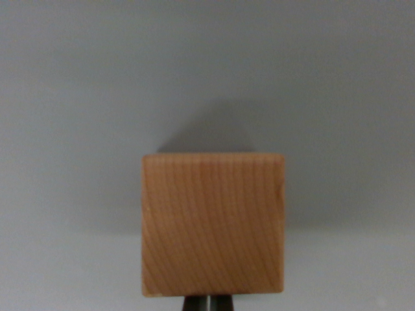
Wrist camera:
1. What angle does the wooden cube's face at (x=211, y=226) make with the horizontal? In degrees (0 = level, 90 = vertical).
4°
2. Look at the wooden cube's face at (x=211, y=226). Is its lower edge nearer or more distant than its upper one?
more distant
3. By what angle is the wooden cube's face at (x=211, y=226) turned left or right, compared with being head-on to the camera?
2° right
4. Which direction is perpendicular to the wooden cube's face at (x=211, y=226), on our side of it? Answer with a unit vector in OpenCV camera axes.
(0.02, 0.09, -1.00)
